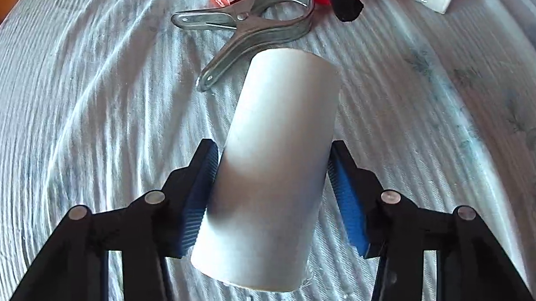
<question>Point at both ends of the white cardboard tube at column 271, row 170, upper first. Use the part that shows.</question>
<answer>column 299, row 49 and column 241, row 289</answer>
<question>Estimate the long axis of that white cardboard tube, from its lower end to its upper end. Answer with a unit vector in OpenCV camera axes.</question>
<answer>x=0.23, y=-0.95, z=0.23</answer>
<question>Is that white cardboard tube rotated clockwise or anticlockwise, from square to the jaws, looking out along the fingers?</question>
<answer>clockwise</answer>
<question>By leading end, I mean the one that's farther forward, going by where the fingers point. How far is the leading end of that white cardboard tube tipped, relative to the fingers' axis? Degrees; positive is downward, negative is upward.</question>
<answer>-46</answer>
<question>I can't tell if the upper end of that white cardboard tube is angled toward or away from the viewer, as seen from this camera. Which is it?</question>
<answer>away</answer>
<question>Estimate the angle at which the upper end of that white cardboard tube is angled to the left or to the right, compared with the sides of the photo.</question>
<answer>right by 14°</answer>
